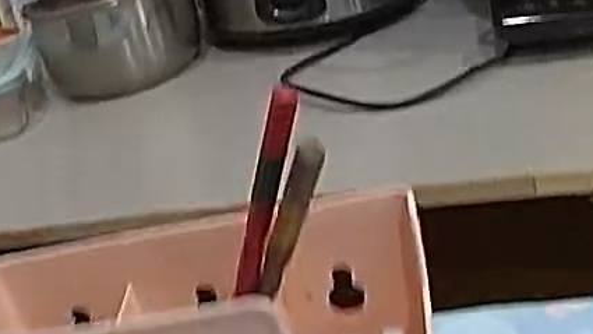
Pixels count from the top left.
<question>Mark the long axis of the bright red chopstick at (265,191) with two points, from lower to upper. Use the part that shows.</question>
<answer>(243,296) and (287,85)</answer>
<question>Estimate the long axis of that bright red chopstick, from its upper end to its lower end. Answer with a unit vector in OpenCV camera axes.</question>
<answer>x=-0.19, y=0.81, z=0.55</answer>
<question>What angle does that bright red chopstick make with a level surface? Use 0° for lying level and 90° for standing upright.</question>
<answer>65 degrees.</answer>
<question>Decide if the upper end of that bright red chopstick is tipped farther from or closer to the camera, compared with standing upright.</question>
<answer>Closer to the camera.</answer>
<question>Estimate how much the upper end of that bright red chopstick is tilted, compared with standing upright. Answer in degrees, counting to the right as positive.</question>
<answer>22</answer>
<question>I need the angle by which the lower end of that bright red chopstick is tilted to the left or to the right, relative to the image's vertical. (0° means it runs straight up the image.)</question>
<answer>12 degrees to the left.</answer>
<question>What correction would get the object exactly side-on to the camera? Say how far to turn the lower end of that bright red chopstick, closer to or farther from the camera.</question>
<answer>Turn it 36 degrees closer to the camera.</answer>
